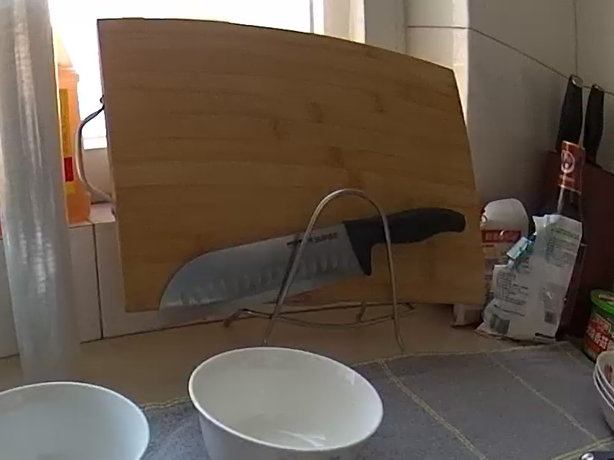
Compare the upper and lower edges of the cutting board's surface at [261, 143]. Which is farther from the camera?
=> the upper edge
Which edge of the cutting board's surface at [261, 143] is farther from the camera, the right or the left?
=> the right edge
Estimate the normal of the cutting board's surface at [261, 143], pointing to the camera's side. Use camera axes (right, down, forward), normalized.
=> x=0.46, y=-0.14, z=-0.87
